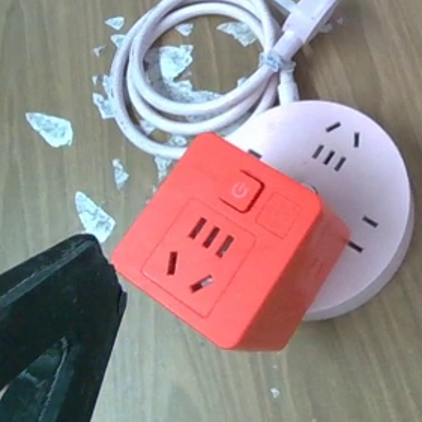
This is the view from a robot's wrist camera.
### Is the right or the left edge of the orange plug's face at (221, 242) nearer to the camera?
the right edge

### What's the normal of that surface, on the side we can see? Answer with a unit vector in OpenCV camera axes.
(-0.37, -0.23, -0.90)

